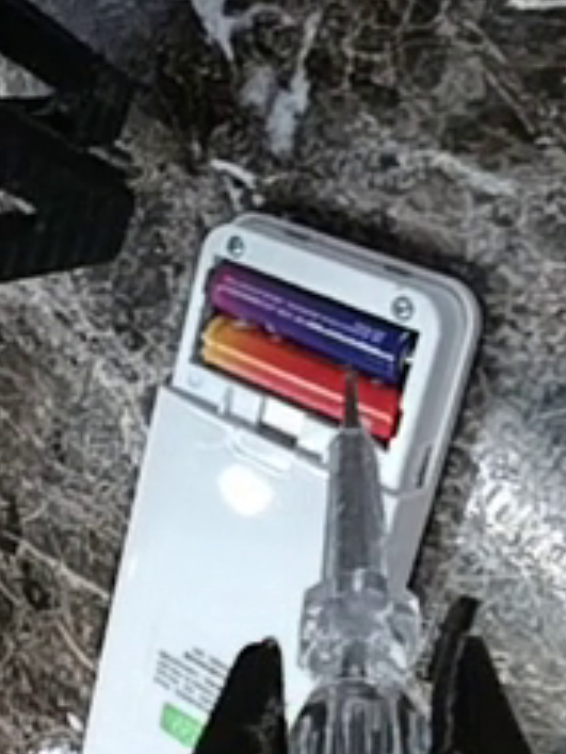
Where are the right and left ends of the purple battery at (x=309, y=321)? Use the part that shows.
(x=409, y=361) and (x=210, y=280)
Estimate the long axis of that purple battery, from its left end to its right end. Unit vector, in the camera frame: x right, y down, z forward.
x=0.79, y=0.35, z=-0.50
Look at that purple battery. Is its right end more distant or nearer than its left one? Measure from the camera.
nearer
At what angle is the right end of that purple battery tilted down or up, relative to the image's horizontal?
down by 22°
